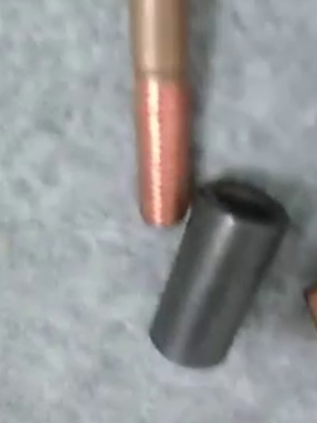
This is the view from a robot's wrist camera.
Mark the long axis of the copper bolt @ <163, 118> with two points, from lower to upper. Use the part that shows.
<166, 225> and <160, 0>

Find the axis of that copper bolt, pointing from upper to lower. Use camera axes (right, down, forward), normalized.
x=0.03, y=0.90, z=0.44

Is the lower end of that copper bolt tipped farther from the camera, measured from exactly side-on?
yes

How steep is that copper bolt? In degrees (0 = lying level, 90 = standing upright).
3°

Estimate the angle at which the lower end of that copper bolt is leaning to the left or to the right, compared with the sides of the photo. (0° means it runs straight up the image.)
1° to the right

